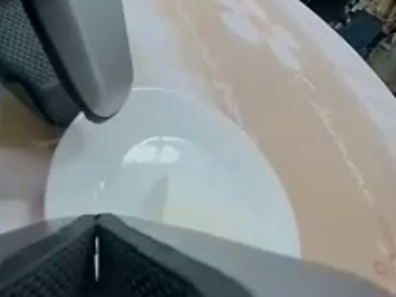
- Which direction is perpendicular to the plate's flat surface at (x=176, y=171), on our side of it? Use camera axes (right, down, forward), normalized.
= x=0.58, y=-0.49, z=-0.65
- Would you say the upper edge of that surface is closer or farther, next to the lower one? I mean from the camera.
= farther
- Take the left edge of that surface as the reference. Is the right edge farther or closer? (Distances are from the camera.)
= farther
